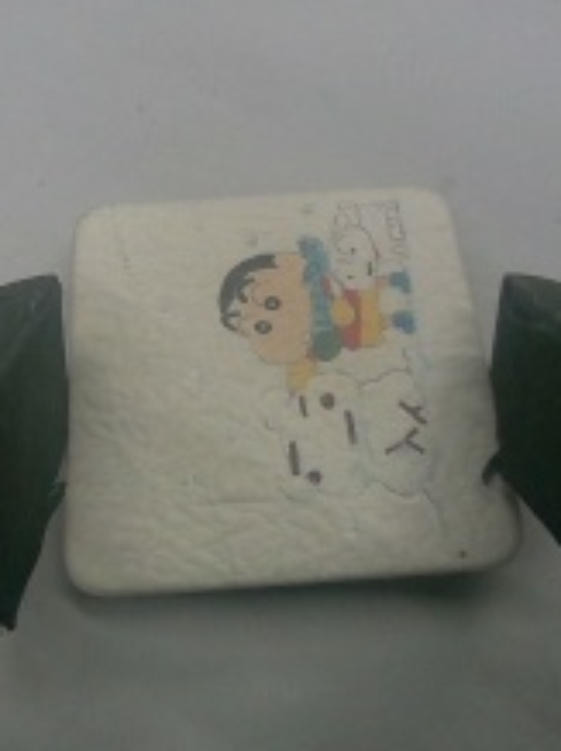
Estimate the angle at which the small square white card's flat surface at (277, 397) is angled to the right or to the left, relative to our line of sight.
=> Right by 2°.
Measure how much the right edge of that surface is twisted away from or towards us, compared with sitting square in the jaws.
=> Towards by 2°.
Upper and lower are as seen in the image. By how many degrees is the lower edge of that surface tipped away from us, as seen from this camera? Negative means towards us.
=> -18
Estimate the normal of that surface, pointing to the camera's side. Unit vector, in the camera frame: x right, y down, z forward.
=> [0.04, -0.33, -0.94]
